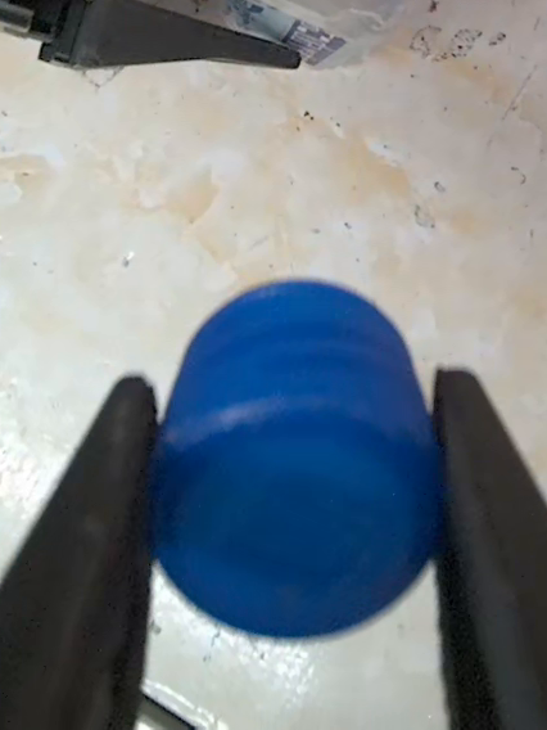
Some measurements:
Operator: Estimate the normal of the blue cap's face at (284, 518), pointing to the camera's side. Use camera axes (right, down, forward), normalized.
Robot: (-0.05, 0.63, -0.77)
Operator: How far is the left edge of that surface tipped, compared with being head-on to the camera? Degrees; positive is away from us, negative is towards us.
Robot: 3
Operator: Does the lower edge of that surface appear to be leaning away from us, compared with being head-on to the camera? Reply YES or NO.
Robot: YES
